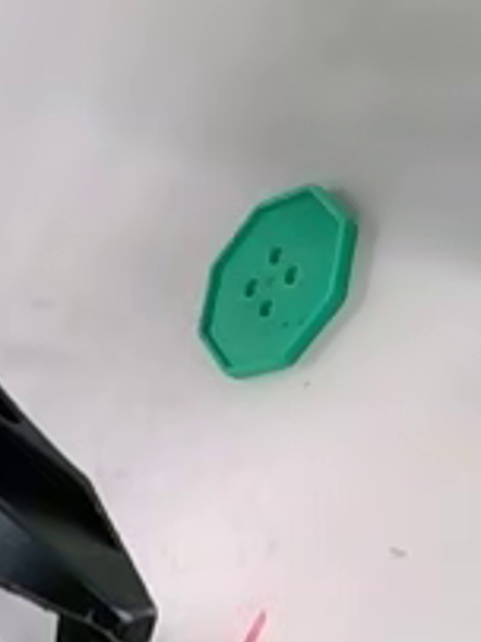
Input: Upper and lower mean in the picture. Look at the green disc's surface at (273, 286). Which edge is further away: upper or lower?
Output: Upper.
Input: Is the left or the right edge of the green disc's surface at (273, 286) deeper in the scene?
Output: Left.
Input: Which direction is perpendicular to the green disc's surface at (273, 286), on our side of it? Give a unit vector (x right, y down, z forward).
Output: [-0.71, -0.36, -0.60]
